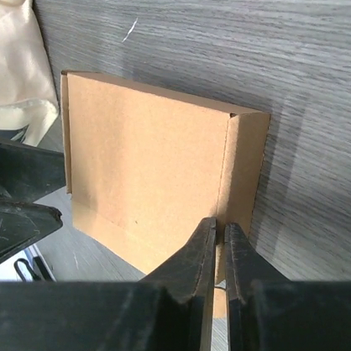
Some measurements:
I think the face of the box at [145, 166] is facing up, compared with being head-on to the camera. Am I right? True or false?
false
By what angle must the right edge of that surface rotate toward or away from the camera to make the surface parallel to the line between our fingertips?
turn it away from the camera by 37°
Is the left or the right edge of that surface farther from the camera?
left
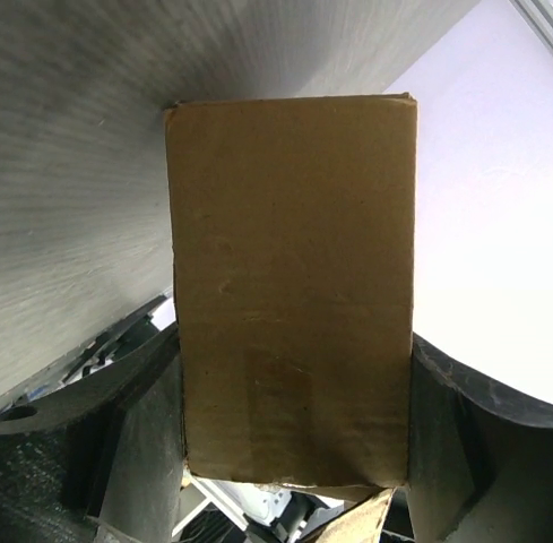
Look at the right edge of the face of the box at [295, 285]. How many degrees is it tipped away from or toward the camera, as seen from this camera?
toward by 4°
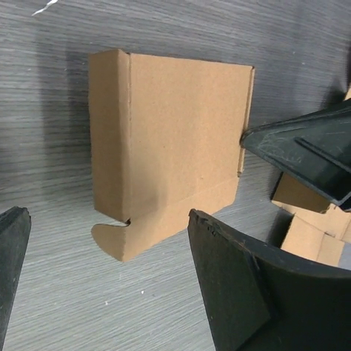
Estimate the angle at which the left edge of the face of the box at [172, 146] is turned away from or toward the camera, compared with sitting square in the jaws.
toward by 42°
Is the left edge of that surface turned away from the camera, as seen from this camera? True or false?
false
